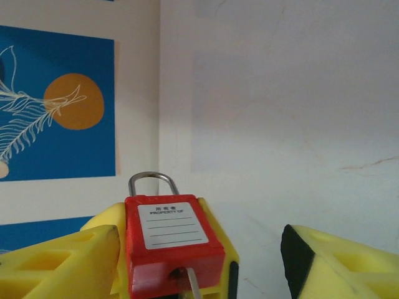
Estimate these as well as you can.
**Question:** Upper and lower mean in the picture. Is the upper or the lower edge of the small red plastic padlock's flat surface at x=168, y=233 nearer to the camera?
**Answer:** The lower edge.

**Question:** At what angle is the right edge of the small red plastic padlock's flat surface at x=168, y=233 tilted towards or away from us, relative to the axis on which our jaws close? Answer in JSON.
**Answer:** {"direction": "away", "degrees": 9}

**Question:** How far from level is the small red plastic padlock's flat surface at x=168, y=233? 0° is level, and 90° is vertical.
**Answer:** 88 degrees.

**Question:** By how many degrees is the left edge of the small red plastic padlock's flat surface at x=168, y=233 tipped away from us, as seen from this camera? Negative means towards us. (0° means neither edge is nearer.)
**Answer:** -8

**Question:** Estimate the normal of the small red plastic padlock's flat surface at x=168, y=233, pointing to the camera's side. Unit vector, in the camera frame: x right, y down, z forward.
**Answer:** x=0.16, y=-0.92, z=-0.35

